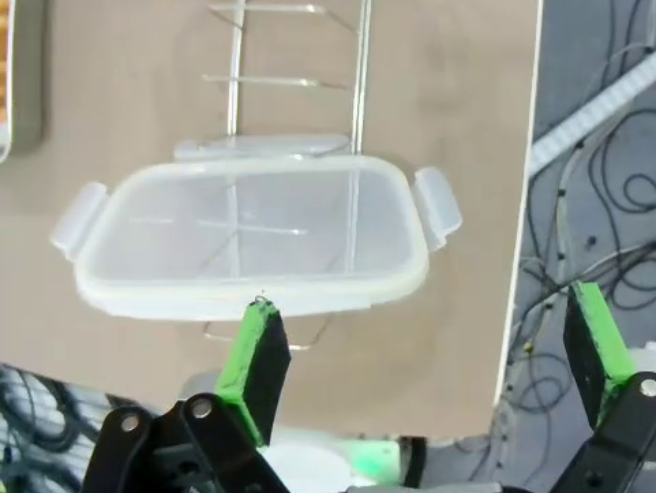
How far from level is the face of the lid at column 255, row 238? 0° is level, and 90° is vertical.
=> 75°
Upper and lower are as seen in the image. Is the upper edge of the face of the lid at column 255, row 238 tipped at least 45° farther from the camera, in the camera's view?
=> yes
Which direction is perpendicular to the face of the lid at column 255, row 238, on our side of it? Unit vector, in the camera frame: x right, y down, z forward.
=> [-0.04, -0.84, -0.55]
